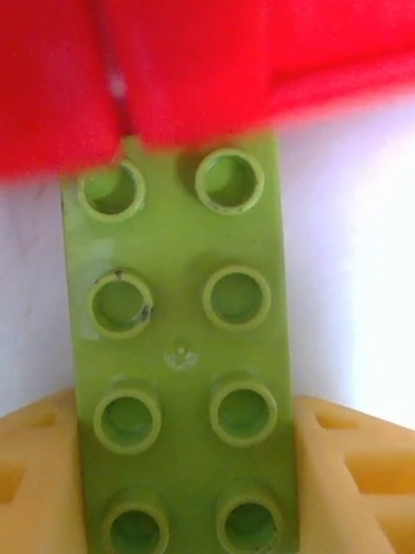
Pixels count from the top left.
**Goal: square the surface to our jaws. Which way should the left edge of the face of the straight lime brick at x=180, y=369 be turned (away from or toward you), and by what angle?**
turn it 1 degree away from me

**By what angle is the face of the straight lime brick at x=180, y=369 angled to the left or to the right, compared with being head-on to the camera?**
0 degrees

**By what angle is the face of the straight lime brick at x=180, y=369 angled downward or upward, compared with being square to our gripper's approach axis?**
24 degrees upward

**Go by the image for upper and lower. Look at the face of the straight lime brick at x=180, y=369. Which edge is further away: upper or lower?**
the lower edge

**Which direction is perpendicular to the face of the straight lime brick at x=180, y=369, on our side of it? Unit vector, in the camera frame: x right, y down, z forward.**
[0.05, 0.13, -0.99]

